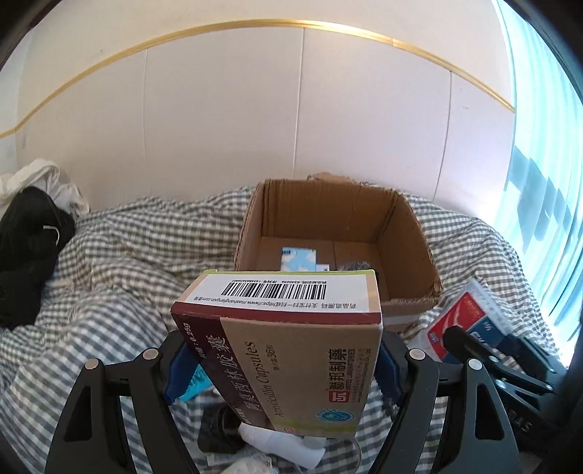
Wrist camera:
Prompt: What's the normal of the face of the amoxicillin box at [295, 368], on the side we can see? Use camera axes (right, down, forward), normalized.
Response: [-0.18, 0.37, -0.91]

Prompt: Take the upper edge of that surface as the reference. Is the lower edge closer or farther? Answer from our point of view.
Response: farther

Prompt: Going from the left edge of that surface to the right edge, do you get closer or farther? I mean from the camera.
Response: closer

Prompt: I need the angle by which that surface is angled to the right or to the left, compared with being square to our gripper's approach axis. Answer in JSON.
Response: {"direction": "left", "degrees": 13}

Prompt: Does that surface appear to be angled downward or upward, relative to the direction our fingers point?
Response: down

